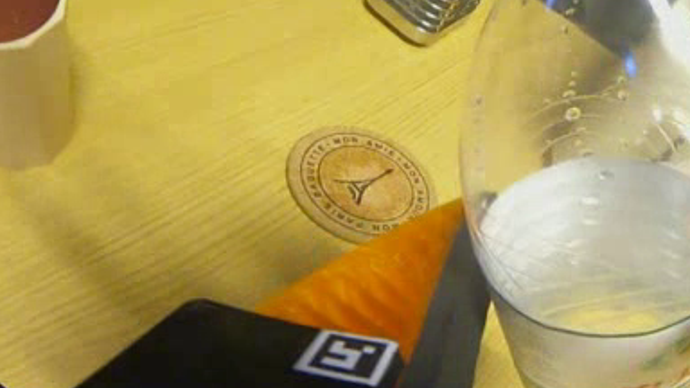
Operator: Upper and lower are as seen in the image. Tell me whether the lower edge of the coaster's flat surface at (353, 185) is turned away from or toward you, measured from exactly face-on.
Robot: Toward.
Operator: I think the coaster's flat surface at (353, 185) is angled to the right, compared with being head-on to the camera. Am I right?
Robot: Yes.
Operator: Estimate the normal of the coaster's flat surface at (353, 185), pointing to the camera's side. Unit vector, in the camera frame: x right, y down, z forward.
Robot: x=0.23, y=-0.60, z=-0.77
